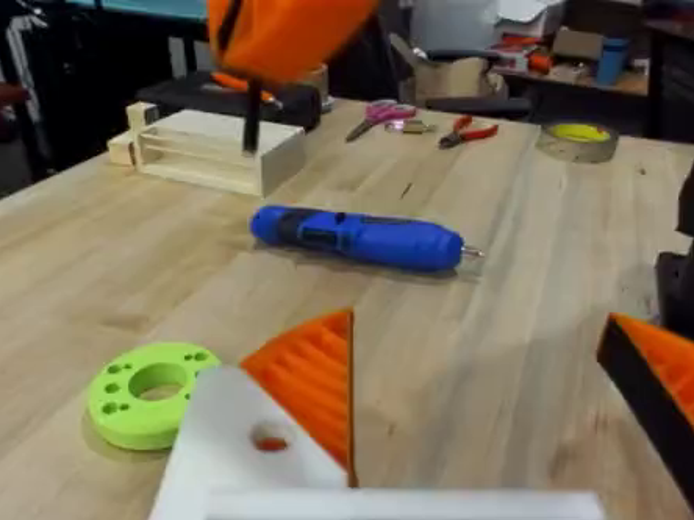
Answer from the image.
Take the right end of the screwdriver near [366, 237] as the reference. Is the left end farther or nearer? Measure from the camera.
farther

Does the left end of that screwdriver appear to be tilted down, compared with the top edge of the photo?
no

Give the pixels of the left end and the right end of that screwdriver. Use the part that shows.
[251, 220] and [483, 254]

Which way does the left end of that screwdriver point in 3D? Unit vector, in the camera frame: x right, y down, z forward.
[-0.95, -0.15, 0.29]

